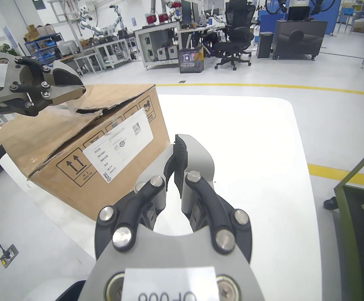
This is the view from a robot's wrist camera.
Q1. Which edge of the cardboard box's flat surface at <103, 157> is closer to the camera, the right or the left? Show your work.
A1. Normal (right, down, forward): [0.84, 0.26, -0.48]
Result: Left

